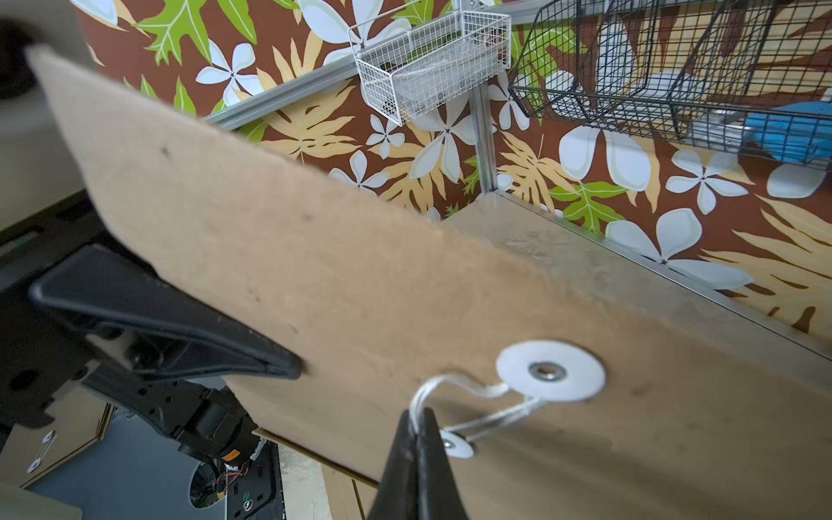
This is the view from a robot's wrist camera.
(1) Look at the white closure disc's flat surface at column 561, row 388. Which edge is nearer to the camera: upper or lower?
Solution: Upper.
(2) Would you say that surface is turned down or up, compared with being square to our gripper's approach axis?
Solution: Down.
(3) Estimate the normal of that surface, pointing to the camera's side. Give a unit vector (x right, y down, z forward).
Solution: [-0.27, 0.60, -0.75]
